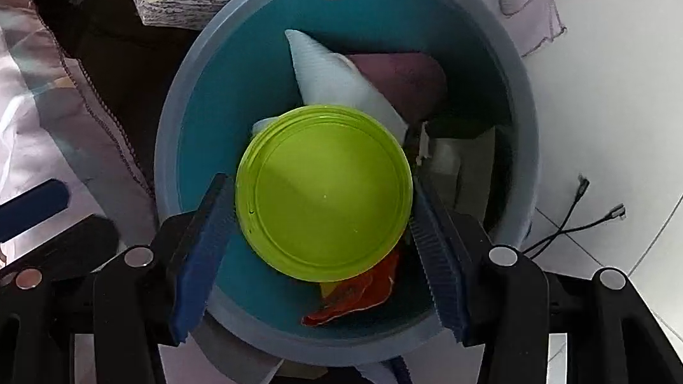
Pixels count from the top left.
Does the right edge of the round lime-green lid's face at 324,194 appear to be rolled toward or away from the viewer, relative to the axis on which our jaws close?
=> toward the viewer
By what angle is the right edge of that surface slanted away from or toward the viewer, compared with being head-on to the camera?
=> 12° toward the viewer
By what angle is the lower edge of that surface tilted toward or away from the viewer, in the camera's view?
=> 2° away from the viewer
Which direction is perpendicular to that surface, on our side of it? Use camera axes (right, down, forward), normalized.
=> x=-0.17, y=0.03, z=-0.99
